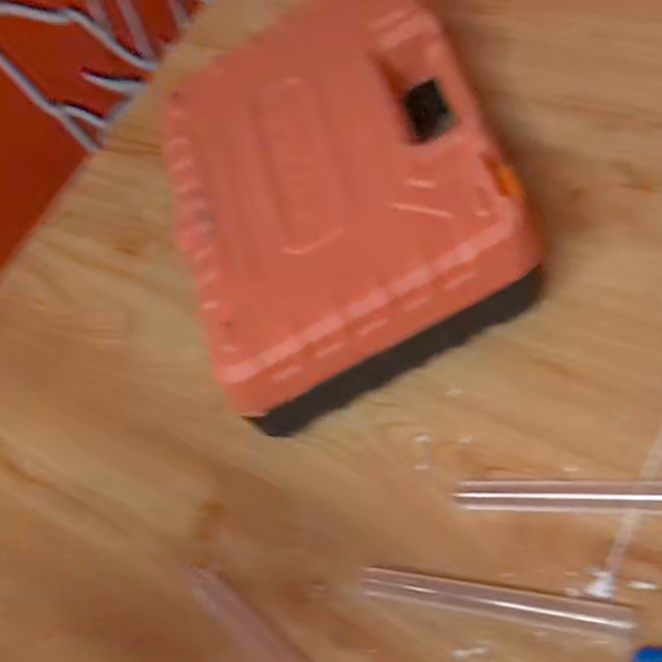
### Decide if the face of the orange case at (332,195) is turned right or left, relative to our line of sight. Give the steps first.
Normal (right, down, forward): [-0.40, -0.65, -0.64]
Result: left

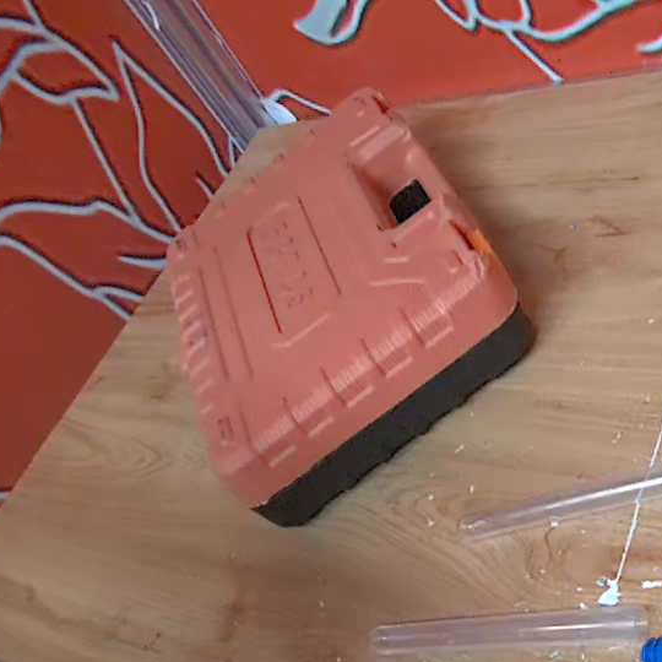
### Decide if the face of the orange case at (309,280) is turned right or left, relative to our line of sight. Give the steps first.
Normal (right, down, forward): [-0.58, -0.68, -0.45]
Result: left

